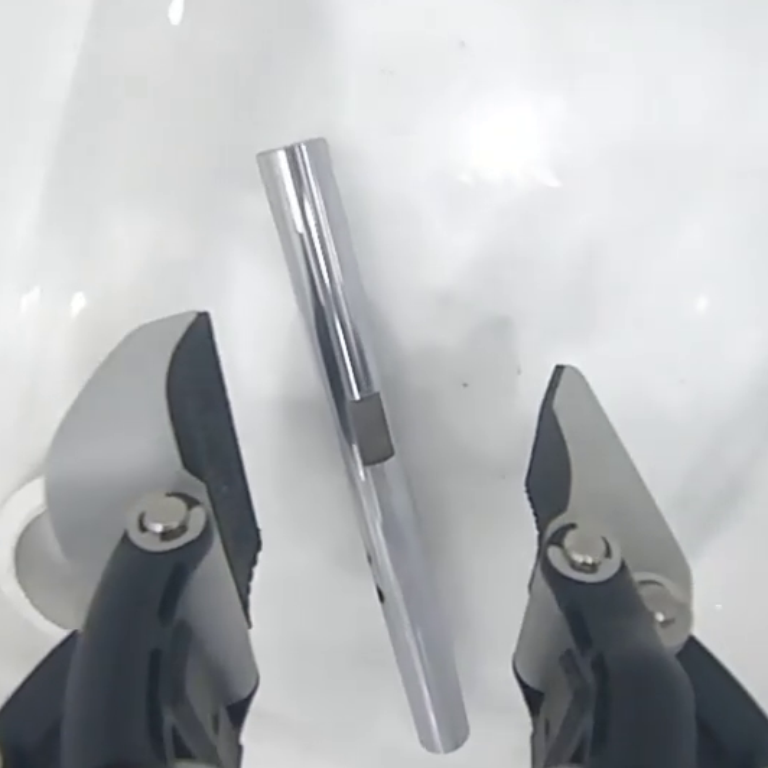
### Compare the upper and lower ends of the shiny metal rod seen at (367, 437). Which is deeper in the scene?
The lower end

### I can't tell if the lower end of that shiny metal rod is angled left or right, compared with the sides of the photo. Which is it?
Right

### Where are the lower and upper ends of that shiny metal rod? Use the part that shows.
(451, 750) and (289, 145)

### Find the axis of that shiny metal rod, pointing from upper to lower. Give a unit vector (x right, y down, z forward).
x=0.23, y=0.92, z=0.30

